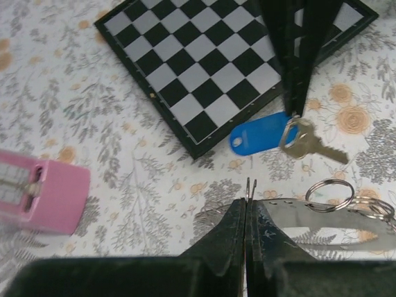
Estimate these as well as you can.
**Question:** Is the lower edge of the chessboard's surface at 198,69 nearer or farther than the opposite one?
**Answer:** nearer

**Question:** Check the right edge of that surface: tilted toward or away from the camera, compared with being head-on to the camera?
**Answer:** toward the camera

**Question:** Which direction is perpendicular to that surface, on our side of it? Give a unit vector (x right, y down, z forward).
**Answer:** [-0.34, -0.36, -0.87]

